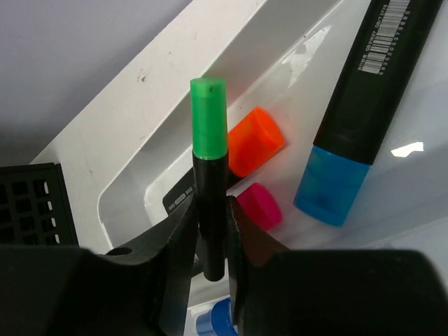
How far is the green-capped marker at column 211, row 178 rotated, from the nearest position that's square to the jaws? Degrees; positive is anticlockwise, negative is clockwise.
1
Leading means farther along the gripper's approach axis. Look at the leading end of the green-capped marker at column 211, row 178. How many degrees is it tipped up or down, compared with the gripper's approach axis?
Up by 69°
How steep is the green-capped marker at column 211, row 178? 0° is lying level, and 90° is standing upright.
17°
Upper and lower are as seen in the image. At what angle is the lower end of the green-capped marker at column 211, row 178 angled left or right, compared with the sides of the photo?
Right by 2°
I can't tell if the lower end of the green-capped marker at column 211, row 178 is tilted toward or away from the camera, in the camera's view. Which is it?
Away
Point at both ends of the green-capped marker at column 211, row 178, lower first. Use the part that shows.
column 214, row 280 and column 208, row 77
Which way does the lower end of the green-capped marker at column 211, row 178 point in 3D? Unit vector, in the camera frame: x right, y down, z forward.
x=0.00, y=0.88, z=0.48
